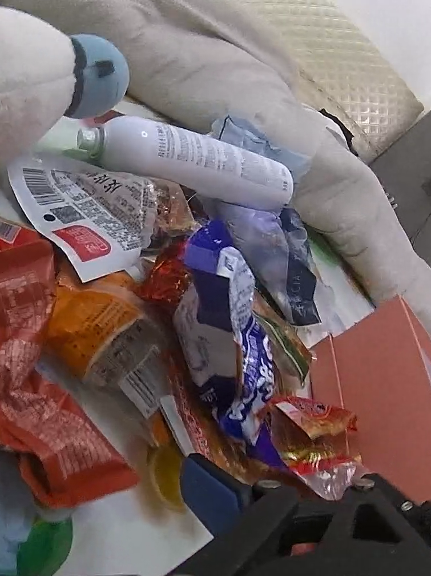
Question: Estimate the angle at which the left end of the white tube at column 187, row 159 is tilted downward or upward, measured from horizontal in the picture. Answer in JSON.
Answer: {"direction": "up", "degrees": 17}

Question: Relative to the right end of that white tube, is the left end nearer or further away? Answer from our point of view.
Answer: nearer

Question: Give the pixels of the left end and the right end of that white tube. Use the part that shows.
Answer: column 79, row 131 and column 291, row 197

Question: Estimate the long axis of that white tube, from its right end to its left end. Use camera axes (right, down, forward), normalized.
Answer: x=-0.75, y=-0.10, z=-0.66

